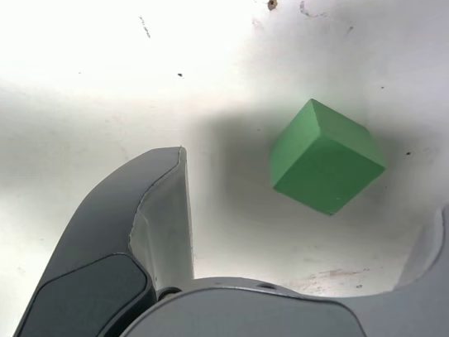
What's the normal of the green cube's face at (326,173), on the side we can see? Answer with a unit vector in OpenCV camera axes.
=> (-0.11, 0.56, -0.82)
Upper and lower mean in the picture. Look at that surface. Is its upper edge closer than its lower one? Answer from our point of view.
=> Yep
